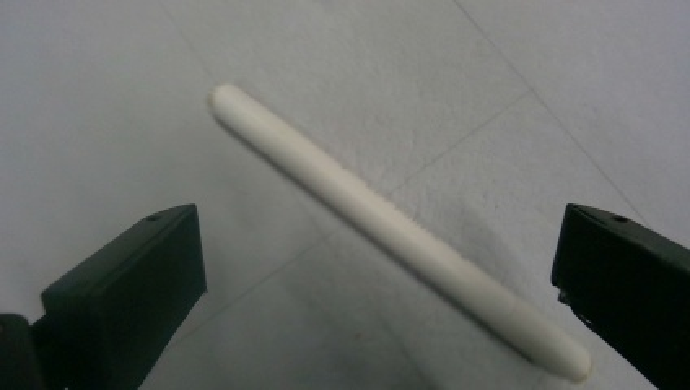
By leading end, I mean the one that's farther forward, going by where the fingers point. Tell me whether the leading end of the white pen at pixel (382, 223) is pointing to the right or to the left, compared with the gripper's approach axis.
left
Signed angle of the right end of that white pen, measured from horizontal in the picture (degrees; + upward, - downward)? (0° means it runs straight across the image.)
-37
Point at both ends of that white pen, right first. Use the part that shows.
(587, 377) and (209, 93)
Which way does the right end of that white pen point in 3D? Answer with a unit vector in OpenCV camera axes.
[0.79, 0.60, -0.10]
